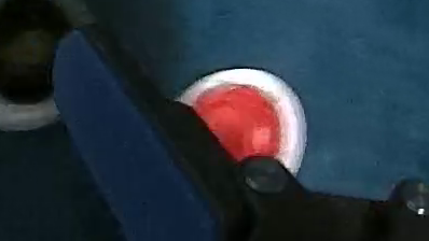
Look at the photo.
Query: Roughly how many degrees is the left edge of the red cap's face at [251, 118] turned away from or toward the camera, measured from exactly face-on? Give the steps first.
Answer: Normal (right, down, forward): [0.18, 0.09, -0.98]
Result: 14 deg toward
